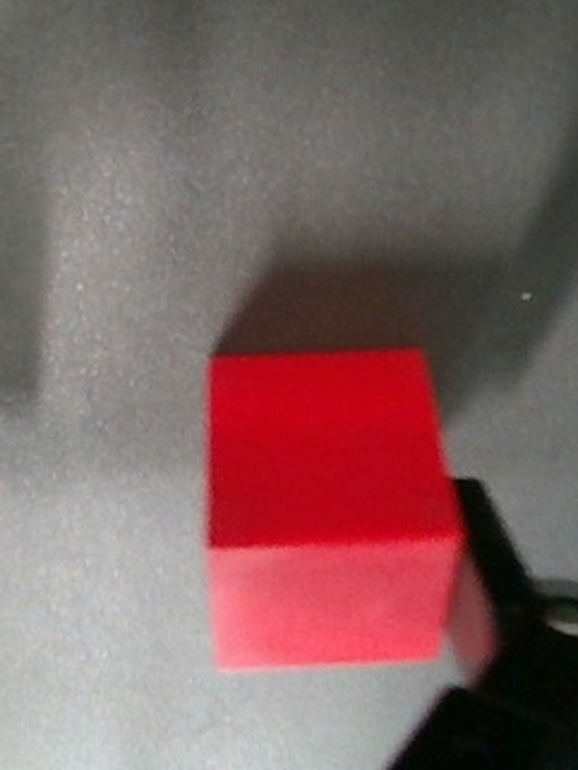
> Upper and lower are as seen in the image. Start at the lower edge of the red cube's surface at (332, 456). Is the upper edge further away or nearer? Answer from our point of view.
further away
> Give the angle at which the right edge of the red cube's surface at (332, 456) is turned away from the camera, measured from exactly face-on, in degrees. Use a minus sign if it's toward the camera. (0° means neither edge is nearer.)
3
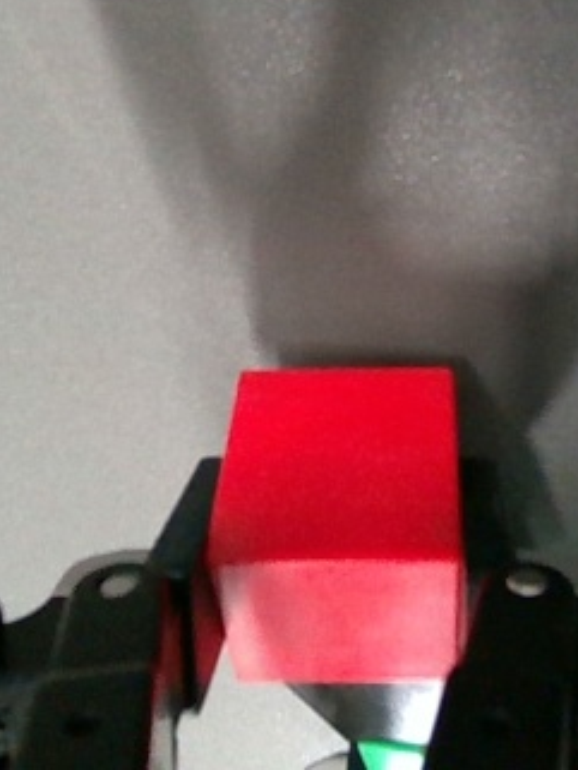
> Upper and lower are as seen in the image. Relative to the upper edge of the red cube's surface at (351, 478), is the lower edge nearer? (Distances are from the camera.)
yep
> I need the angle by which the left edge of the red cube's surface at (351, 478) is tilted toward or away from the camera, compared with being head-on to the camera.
away by 2 degrees
